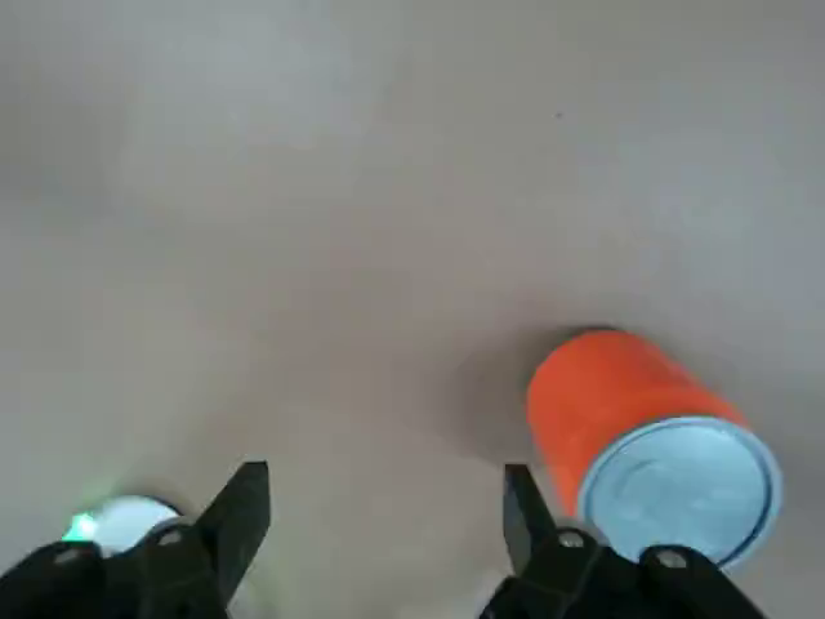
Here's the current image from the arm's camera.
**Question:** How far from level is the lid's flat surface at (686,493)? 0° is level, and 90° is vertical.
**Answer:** 3°

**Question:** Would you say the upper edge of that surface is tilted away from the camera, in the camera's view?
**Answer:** no

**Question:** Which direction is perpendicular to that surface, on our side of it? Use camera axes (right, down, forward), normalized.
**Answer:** [-0.02, 0.22, -0.97]

